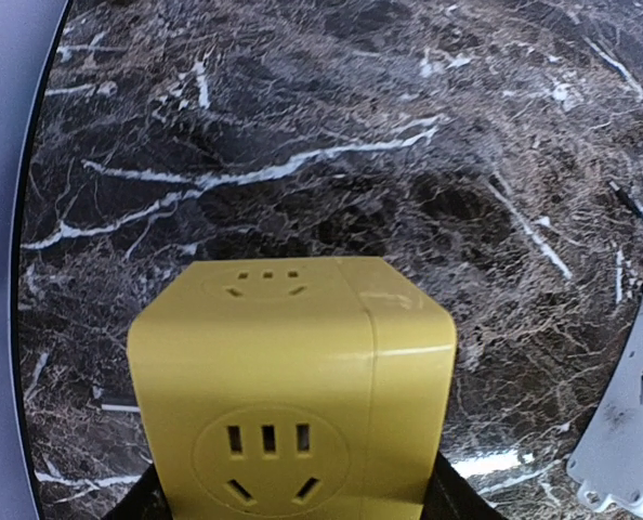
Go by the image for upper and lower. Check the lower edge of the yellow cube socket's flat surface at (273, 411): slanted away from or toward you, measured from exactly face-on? away from me
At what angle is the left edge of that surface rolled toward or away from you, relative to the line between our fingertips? 3 deg toward me
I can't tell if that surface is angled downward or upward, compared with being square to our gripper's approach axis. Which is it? upward
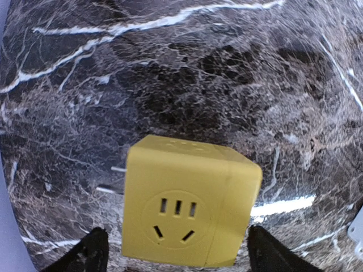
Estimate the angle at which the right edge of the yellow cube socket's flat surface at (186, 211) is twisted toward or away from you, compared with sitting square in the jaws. 0 deg
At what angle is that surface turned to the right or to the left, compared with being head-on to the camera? 3 deg to the right
